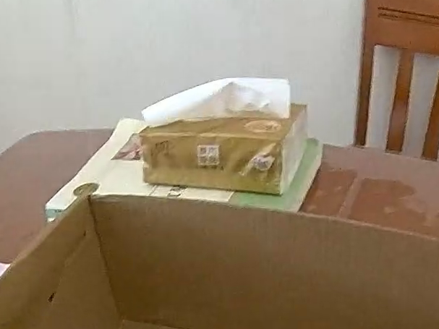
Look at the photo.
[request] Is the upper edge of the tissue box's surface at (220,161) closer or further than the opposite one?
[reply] Closer
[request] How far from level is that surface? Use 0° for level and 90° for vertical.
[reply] 85°
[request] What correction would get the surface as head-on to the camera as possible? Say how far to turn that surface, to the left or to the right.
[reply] Turn it right by 20°
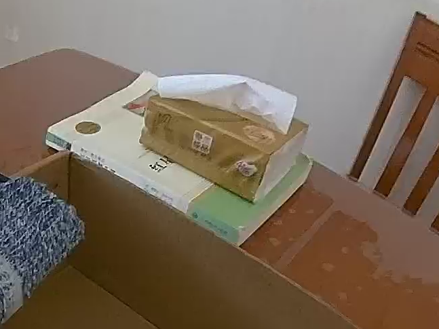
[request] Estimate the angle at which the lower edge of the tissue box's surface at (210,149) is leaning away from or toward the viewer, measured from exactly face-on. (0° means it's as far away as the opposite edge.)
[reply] Away by 18°
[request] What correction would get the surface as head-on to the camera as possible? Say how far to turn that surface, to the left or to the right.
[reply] Turn it right by 30°
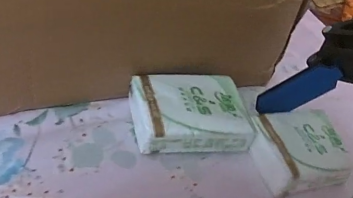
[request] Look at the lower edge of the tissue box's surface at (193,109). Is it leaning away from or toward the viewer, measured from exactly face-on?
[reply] Toward
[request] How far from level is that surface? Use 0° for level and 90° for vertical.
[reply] 5°
